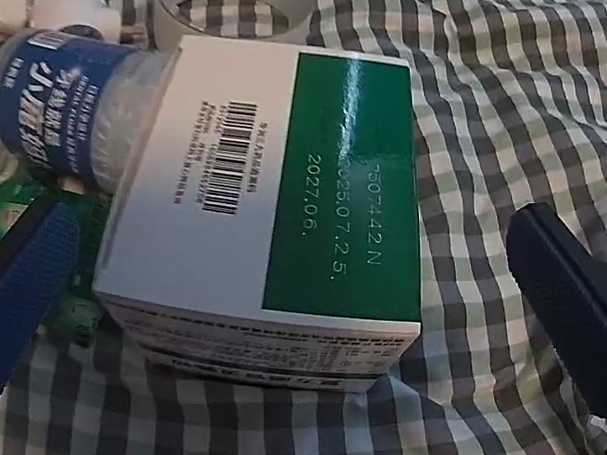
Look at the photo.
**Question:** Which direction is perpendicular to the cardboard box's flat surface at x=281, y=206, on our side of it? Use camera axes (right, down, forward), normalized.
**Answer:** [0.06, -0.45, -0.89]

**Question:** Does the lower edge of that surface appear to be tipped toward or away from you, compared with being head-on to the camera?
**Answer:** toward

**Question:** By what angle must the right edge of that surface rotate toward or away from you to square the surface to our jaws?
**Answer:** turn it 2 degrees toward me

